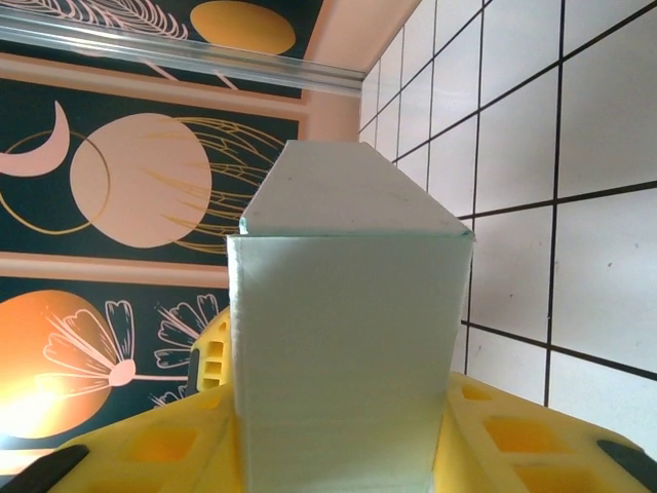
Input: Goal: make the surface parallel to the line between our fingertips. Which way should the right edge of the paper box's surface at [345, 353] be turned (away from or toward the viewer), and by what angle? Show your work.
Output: Normal (right, down, forward): x=0.07, y=0.34, z=-0.94
Line between the fingertips: x=1.00, y=-0.02, z=-0.01
Result: Turn it 4 degrees toward the viewer
